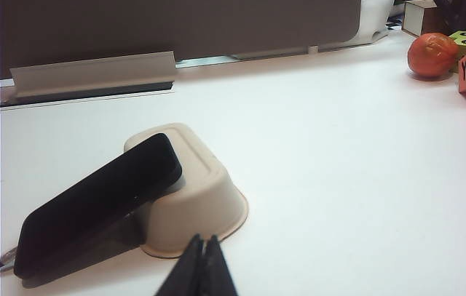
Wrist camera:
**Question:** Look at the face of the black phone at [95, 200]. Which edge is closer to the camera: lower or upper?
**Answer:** Lower

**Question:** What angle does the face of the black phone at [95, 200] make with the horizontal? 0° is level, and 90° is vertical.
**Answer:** 21°

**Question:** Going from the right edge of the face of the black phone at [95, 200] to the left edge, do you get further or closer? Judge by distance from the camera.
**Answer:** Further

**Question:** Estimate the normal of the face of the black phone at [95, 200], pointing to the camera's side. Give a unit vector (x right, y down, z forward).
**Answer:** [-0.40, -0.64, -0.65]

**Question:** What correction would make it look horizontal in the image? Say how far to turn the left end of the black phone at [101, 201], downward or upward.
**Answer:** Turn it up by 35°

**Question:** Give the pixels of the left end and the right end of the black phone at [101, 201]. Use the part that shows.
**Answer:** [8, 265] and [176, 149]

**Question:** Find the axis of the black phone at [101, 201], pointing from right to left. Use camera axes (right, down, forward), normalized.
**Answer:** [-0.81, 0.58, -0.08]

